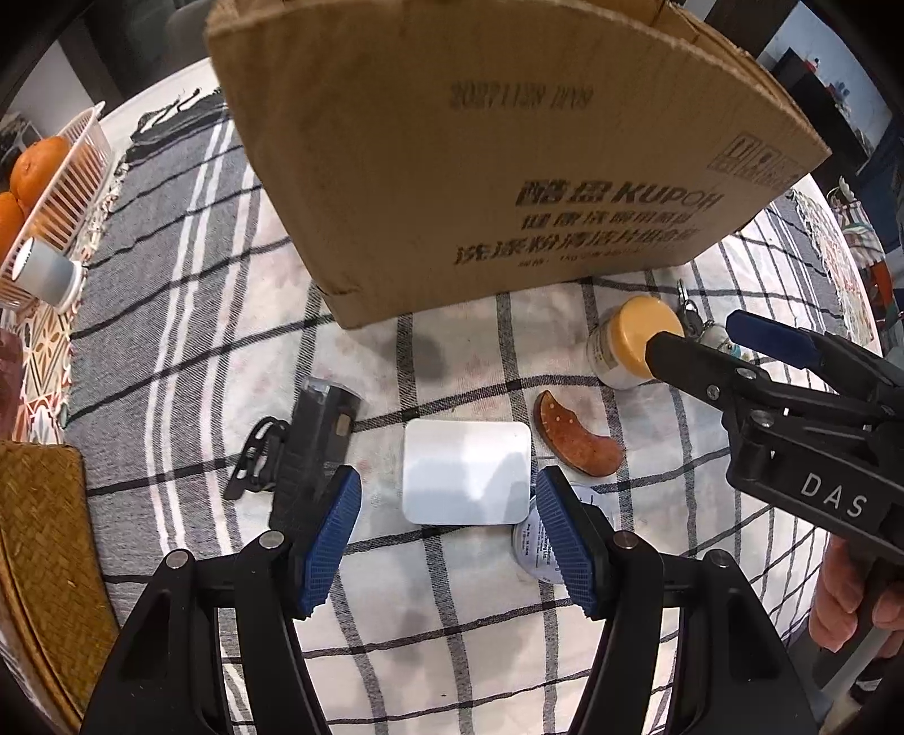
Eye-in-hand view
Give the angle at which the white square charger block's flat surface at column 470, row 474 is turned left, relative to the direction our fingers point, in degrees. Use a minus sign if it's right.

-5

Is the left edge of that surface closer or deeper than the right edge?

closer

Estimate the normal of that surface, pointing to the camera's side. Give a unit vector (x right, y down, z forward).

(0.10, -0.22, -0.97)

